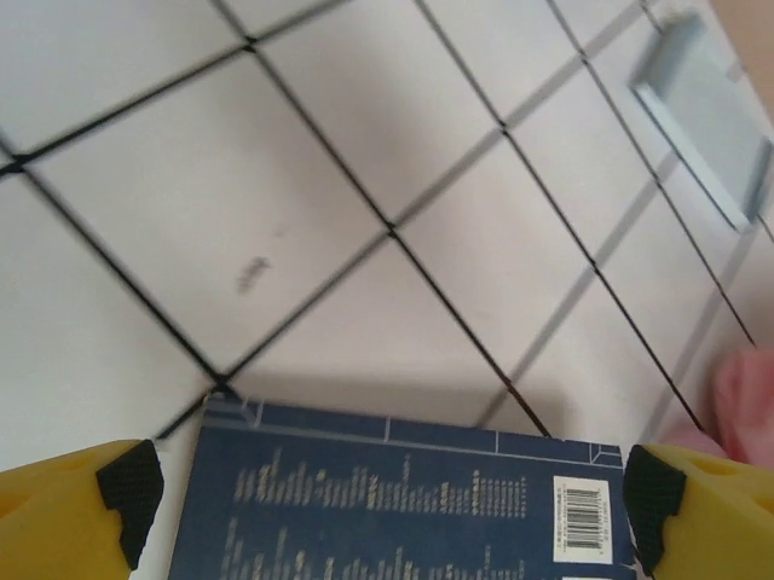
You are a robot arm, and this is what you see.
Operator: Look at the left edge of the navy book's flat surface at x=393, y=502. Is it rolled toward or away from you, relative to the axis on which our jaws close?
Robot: toward
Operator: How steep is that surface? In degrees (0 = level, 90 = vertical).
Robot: 10 degrees
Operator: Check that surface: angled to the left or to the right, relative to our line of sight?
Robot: right
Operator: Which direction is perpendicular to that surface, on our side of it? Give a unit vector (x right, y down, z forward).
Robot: x=0.35, y=-0.26, z=-0.90
